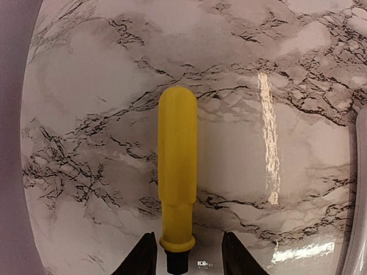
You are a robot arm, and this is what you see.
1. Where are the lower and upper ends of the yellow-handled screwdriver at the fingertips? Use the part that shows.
column 177, row 274 and column 178, row 86
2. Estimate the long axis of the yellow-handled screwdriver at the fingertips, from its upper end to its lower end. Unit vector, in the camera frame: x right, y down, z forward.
x=-0.01, y=1.00, z=-0.03
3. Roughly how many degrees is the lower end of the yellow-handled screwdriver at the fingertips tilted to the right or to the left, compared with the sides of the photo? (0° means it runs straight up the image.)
0 deg
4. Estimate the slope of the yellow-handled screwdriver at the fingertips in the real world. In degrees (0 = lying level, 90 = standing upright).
1 deg
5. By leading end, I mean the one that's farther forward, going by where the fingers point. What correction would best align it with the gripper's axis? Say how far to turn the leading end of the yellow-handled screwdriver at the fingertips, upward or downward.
Turn it 66 deg down
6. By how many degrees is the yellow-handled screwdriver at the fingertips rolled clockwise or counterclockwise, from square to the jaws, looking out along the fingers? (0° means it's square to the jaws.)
2 deg CW
